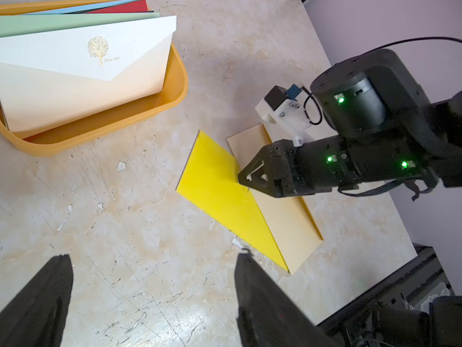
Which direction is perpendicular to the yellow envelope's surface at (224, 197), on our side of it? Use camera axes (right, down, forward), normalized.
[0.67, -0.24, -0.71]
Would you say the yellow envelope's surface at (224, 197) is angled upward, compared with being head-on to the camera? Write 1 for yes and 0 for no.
1
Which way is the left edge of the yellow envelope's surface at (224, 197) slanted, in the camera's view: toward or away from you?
toward
